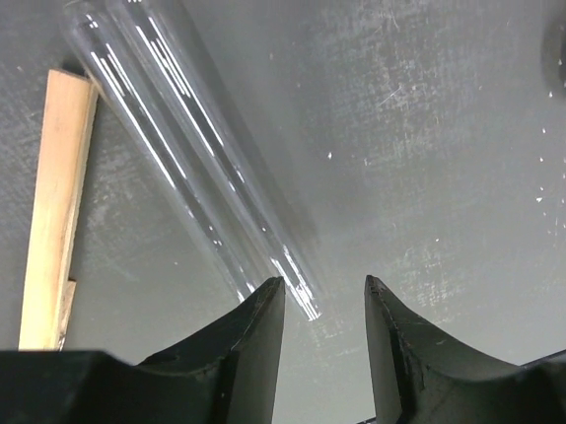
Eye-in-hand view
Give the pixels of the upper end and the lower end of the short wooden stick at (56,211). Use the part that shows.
(74,73) and (40,350)
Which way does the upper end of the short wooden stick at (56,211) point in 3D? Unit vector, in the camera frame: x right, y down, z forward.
(0.34, -0.87, -0.36)
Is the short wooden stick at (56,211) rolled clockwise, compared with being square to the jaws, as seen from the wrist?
Yep
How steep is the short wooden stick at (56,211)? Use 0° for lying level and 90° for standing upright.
3°
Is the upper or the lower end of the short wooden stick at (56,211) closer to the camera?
The upper end
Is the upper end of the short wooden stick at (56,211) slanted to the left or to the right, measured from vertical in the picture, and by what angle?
7° to the right
